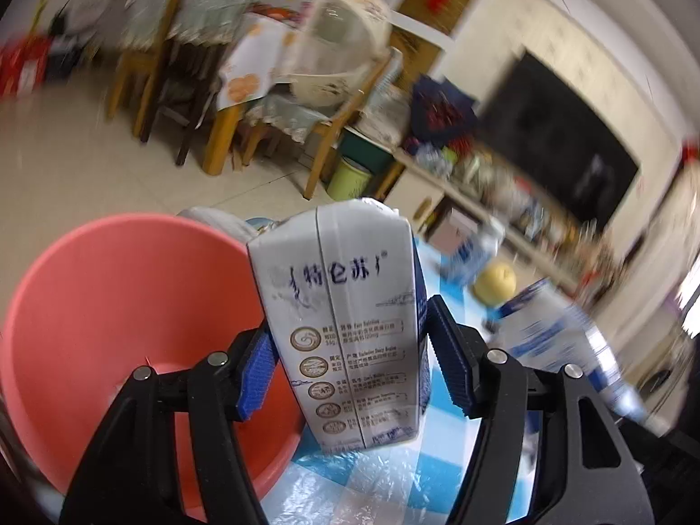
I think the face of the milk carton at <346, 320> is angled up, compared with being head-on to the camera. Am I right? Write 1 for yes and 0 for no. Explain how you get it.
Normal (right, down, forward): x=0.05, y=0.34, z=-0.94
Result: 0
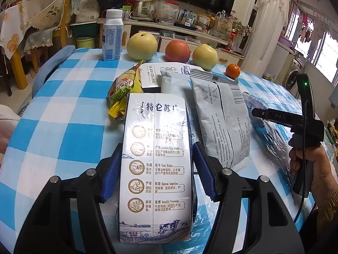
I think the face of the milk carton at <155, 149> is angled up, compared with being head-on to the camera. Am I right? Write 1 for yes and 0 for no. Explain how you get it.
Normal (right, down, forward): x=0.06, y=-0.40, z=-0.92
Result: 1
